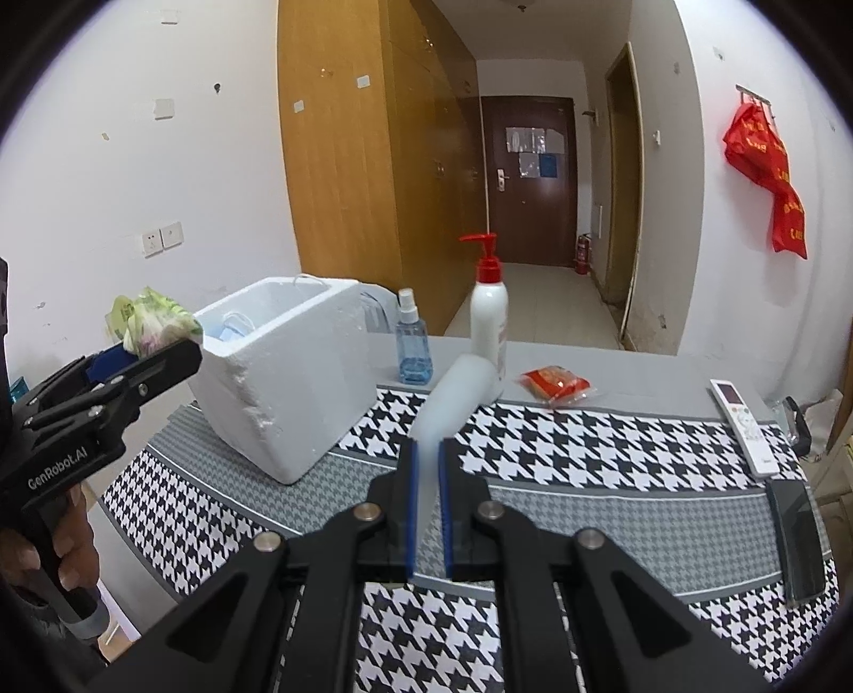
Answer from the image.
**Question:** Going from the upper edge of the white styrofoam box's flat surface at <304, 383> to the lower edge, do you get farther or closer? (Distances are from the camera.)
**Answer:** farther

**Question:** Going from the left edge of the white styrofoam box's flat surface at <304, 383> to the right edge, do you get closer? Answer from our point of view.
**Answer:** no

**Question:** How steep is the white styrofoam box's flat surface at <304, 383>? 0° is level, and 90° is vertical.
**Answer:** 90°

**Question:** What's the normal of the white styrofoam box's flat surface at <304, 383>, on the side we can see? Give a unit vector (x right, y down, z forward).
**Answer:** [0.88, 0.17, -0.45]

